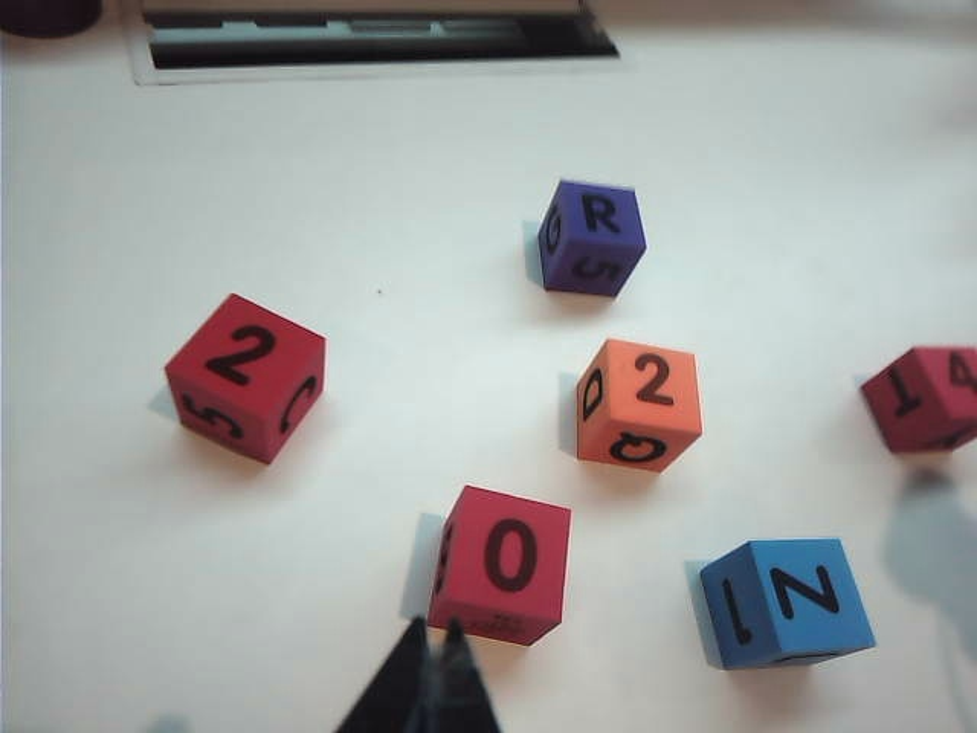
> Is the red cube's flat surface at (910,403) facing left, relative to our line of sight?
Yes.
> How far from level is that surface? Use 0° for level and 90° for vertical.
88°.
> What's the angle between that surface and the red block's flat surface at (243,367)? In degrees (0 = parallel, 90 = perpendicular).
89°.
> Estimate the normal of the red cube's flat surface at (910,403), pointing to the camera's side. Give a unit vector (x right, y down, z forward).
[-0.96, -0.02, -0.27]
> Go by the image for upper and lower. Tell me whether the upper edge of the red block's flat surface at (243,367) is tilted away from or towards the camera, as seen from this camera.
Away from the camera.
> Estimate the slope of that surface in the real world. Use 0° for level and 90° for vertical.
1°.
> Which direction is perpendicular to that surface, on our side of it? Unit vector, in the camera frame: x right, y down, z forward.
[0.23, -0.52, -0.82]
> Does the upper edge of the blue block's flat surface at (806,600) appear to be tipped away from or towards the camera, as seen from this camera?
Away from the camera.
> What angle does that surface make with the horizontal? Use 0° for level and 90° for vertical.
1°.
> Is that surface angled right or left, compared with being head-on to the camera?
Right.
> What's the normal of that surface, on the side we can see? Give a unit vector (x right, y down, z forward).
[0.20, -0.55, -0.81]
